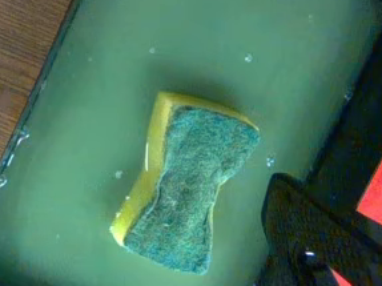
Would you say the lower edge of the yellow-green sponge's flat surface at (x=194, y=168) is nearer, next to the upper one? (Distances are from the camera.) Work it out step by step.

Normal (right, down, forward): (0.33, 0.27, -0.90)
Result: No.

